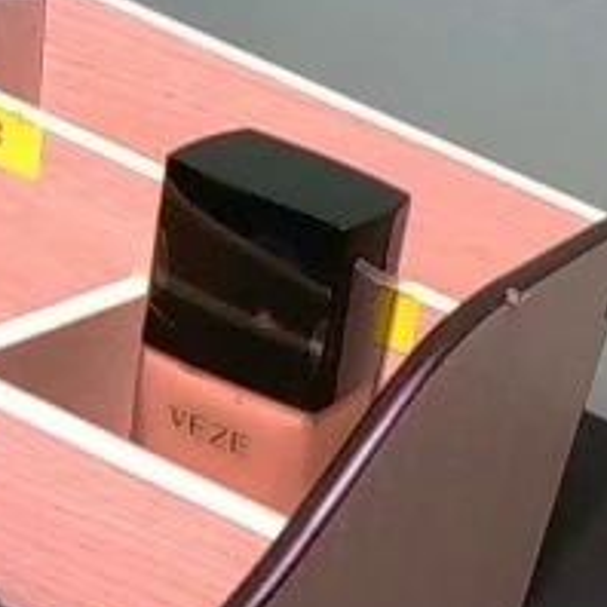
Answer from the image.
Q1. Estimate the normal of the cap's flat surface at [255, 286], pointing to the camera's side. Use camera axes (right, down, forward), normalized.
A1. (-0.47, 0.32, -0.82)

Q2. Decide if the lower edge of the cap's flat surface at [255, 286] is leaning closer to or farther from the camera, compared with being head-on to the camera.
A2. farther from the camera

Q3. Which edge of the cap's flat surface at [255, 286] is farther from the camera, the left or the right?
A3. the left edge

